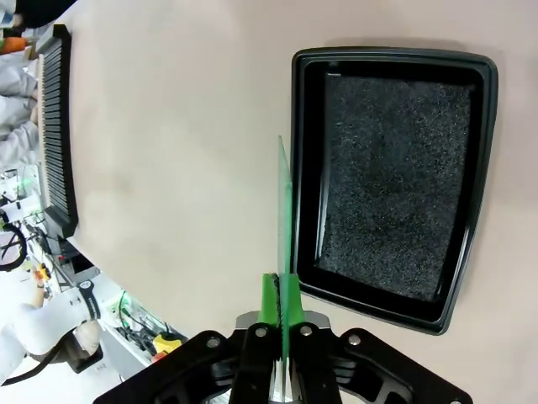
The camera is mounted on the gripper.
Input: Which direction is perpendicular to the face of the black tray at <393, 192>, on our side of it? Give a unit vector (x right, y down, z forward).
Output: x=-0.59, y=0.22, z=-0.78
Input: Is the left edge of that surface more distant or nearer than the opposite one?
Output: more distant
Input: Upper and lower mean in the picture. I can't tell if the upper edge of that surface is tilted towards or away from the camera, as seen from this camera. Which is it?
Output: towards
